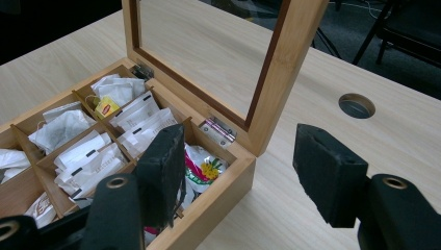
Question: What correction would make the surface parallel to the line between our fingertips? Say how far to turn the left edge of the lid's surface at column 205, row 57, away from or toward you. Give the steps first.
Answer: Normal (right, down, forward): x=-0.64, y=0.27, z=-0.72
Line between the fingertips: x=1.00, y=0.01, z=0.01
Result: Turn it toward me by 40 degrees

